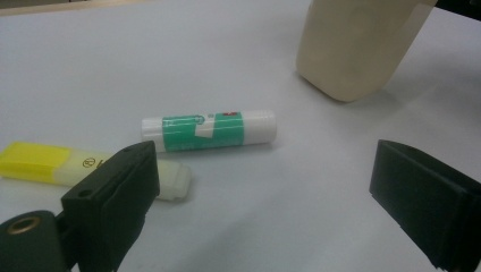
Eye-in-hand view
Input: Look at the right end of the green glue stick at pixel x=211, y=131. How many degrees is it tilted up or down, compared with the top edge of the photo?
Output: Up by 5 deg
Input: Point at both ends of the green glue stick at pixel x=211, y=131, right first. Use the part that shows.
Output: x=276, y=125 and x=142, y=137
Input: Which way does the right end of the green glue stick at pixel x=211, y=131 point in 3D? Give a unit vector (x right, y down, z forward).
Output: (0.98, -0.09, 0.17)
